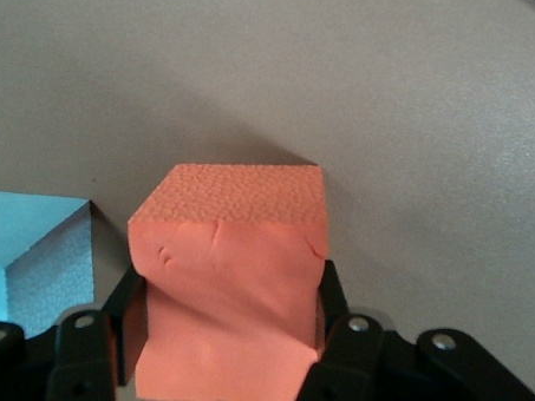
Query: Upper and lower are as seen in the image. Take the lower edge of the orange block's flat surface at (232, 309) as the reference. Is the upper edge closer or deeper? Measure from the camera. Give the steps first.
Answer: Normal (right, down, forward): x=-0.05, y=0.37, z=-0.93
Result: closer
